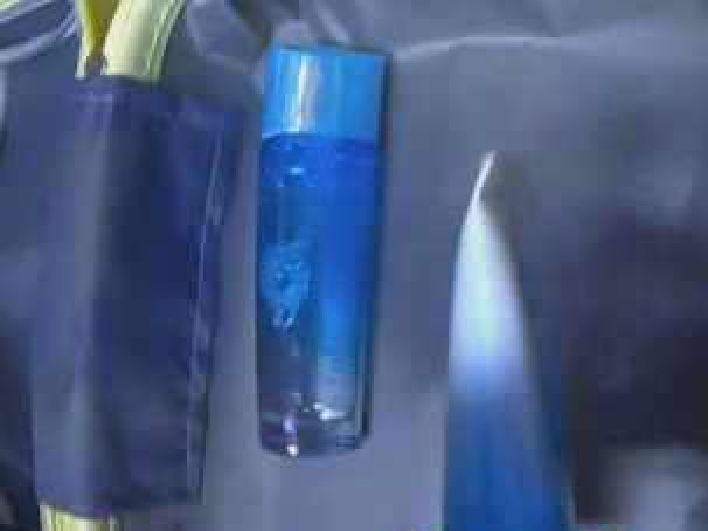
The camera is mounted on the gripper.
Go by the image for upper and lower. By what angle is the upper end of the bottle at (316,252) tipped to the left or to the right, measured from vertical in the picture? 1° right
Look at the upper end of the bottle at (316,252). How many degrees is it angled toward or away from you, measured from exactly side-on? 7° away
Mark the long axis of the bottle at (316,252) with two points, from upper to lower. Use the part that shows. (325,49) and (319,455)
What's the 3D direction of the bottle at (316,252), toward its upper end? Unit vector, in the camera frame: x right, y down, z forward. [0.01, -1.00, 0.09]
